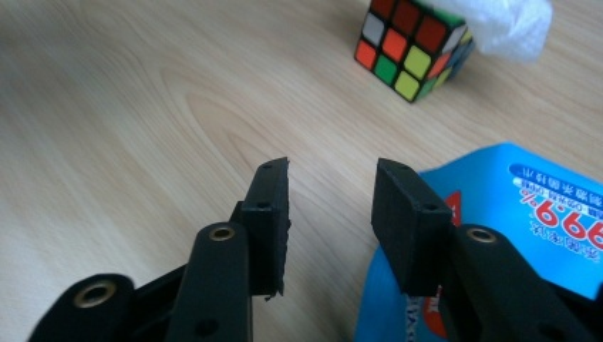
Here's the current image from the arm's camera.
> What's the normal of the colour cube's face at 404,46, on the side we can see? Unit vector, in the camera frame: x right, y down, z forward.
[-0.73, 0.47, -0.50]
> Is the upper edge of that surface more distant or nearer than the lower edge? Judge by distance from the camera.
Nearer.
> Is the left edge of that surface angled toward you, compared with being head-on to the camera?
No.
